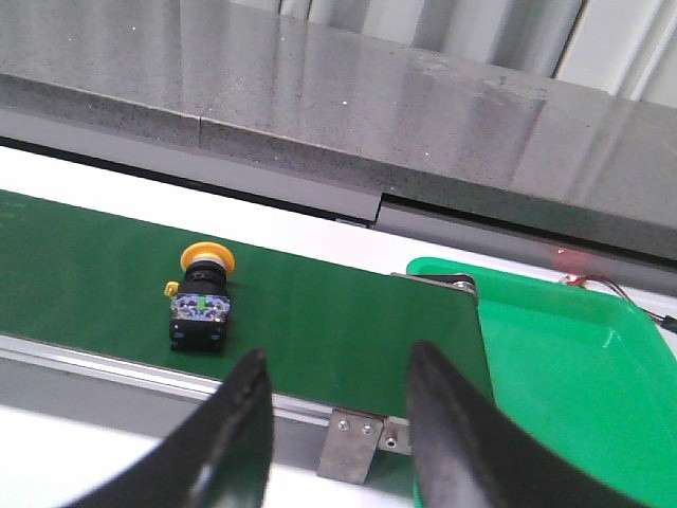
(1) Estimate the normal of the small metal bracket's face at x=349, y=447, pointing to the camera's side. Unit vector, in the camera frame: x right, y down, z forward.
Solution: [-0.12, 0.55, -0.82]
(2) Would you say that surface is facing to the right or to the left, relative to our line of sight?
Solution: Left
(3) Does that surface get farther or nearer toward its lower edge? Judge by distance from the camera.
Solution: Farther
